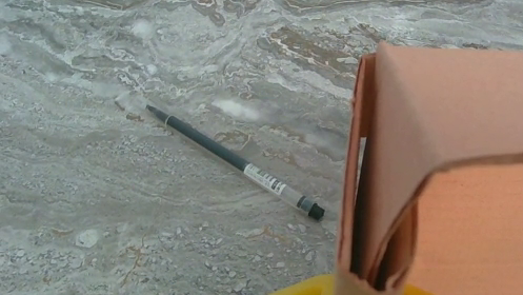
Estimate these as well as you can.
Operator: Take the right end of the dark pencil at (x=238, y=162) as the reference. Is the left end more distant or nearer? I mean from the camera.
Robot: More distant.
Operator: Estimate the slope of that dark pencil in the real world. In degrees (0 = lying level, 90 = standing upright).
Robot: 1 deg.
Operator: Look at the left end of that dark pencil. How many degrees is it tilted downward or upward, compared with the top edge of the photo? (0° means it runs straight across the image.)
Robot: Up by 32 deg.
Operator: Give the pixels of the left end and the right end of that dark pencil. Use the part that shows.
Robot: (x=147, y=105) and (x=322, y=215)
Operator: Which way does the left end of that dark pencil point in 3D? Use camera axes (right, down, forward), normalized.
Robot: (-0.78, -0.48, 0.40)
